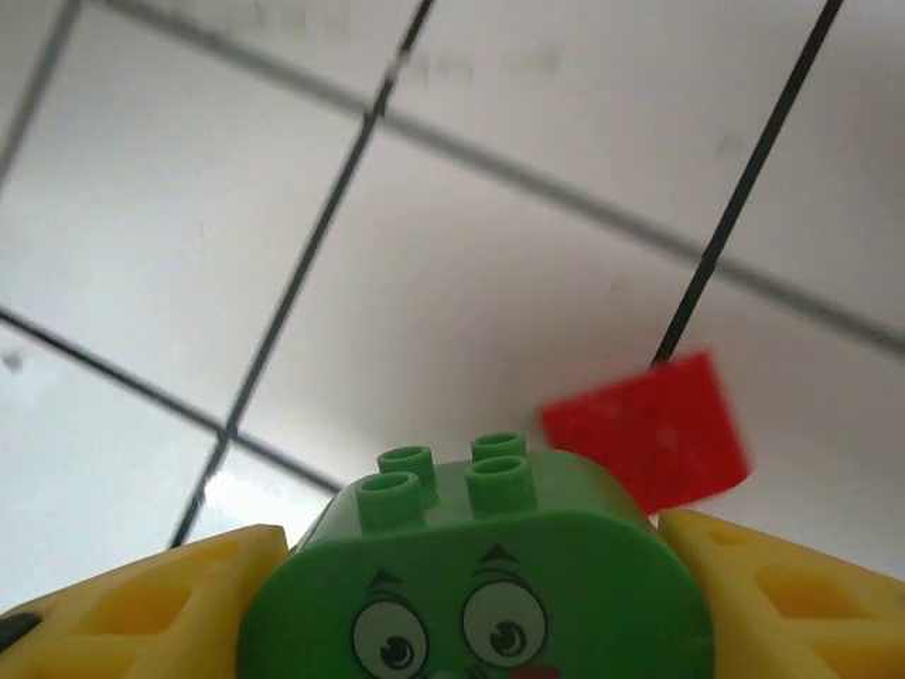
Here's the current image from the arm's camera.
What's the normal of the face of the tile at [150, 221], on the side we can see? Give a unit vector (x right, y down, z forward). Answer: [-0.10, -0.03, -0.99]
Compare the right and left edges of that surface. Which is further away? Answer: The left edge
